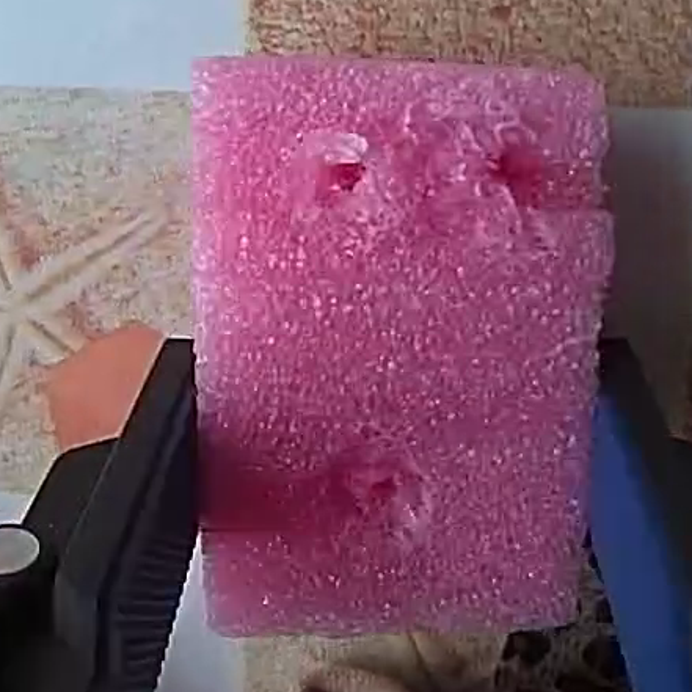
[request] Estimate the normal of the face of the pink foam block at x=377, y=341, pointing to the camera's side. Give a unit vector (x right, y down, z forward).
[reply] x=-0.03, y=0.26, z=-0.96
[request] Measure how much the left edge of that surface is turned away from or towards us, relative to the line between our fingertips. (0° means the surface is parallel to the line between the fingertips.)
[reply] 0 degrees
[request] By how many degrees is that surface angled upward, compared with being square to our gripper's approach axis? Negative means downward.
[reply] 13
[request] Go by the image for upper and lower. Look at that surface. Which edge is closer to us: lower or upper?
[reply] upper
